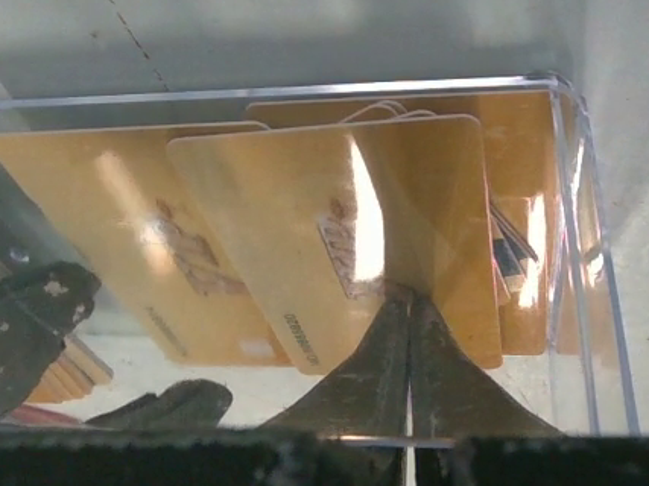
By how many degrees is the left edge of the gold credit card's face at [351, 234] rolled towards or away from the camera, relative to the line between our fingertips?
Away by 5°
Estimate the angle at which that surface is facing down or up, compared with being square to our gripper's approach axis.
Up by 4°
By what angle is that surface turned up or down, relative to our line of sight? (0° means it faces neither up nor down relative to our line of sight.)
Down by 47°
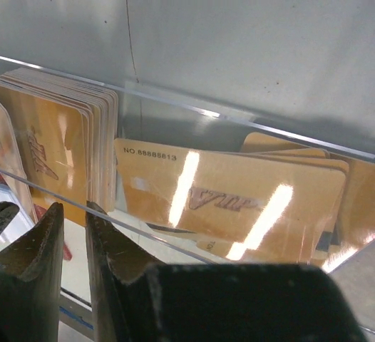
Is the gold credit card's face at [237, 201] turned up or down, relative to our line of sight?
Down
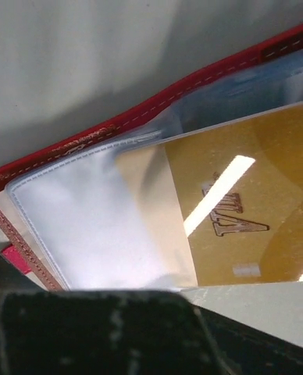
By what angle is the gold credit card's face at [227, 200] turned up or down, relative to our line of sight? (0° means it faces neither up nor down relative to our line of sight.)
Down by 44°
